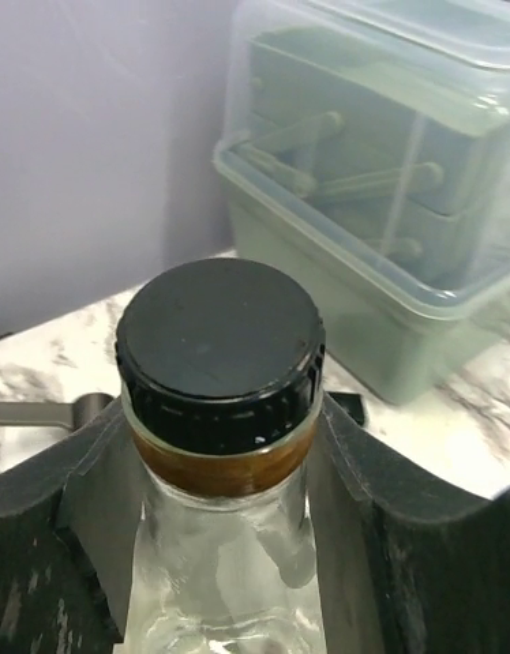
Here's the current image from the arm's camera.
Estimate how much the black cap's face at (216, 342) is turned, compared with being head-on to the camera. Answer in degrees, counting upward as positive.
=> 43
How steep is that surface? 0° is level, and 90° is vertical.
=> 1 degree
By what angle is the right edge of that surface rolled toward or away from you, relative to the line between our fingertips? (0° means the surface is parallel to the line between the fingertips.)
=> 1 degree away from me
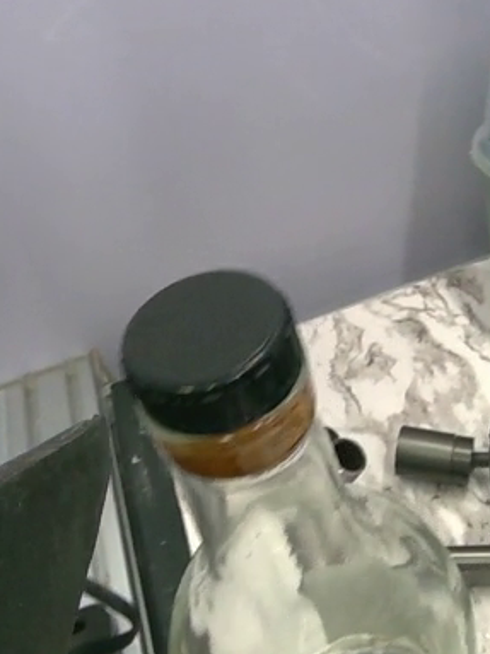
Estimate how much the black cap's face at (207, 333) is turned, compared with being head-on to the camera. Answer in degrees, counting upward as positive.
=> 46
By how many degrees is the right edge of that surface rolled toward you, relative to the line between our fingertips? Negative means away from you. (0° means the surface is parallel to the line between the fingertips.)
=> 10
